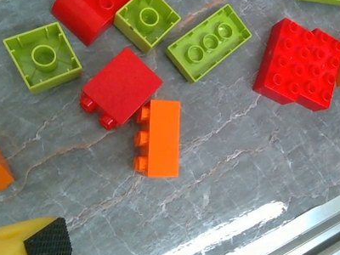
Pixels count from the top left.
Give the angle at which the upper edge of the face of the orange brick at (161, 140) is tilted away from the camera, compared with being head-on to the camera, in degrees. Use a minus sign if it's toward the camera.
2
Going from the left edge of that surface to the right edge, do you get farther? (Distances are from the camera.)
Yes.
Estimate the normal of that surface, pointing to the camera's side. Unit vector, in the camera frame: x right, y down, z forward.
(0.26, -0.08, -0.96)
